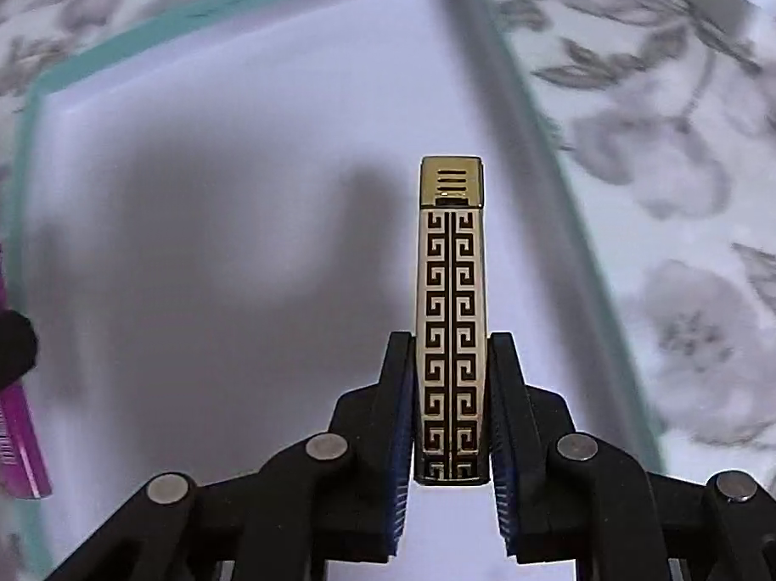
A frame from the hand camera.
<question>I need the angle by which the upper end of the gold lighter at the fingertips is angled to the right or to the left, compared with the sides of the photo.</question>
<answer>0 degrees</answer>
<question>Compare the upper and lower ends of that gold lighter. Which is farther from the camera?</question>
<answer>upper</answer>
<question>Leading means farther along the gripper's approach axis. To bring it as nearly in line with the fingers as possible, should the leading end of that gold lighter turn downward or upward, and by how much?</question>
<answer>turn it down by 44 degrees</answer>
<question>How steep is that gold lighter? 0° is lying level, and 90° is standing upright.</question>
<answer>9 degrees</answer>
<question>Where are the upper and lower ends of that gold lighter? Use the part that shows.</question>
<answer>451,157 and 451,485</answer>
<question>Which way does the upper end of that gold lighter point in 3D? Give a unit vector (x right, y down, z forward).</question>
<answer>x=0.05, y=-0.93, z=0.37</answer>
